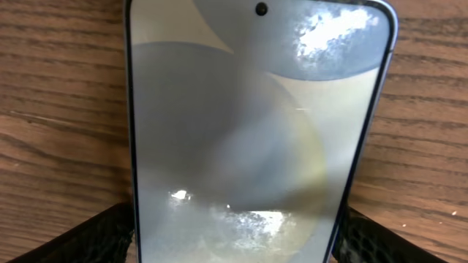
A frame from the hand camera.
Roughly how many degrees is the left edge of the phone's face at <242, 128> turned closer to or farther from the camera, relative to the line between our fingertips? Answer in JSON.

{"direction": "farther", "degrees": 1}

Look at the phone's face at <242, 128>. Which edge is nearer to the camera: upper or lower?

Upper

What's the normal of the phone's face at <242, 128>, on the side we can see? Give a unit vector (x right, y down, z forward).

x=-0.02, y=0.34, z=-0.94

